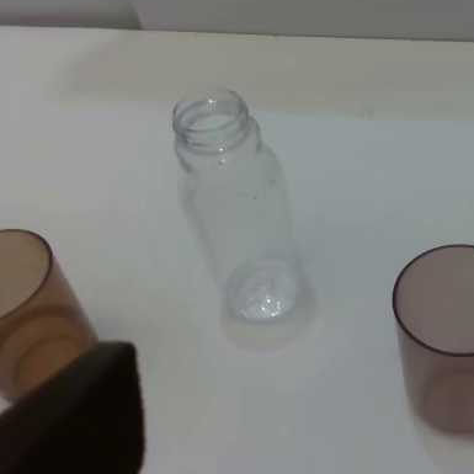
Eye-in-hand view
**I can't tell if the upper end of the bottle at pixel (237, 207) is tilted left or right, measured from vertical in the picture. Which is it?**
left

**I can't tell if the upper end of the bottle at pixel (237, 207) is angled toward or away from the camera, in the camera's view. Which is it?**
toward the camera

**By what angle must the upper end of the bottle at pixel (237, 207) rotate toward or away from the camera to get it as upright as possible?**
turn it toward the camera by 2°

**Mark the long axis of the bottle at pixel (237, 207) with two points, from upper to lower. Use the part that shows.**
(204, 91) and (269, 322)

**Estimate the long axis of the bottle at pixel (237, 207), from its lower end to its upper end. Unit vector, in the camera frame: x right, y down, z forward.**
(-0.20, -0.68, -0.71)

